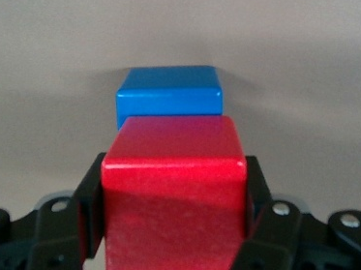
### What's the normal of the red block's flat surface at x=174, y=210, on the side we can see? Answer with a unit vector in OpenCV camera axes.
(-0.02, 0.34, -0.94)

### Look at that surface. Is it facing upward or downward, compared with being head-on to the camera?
down

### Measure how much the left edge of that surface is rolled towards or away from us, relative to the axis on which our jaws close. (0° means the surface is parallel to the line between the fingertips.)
2 degrees towards

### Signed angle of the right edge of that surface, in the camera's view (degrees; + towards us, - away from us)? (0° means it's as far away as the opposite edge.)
2

